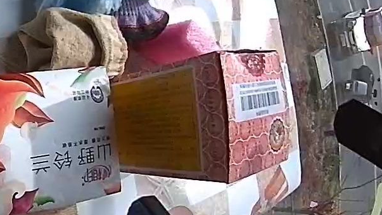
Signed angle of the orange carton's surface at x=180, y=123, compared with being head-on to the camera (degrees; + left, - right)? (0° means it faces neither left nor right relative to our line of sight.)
41

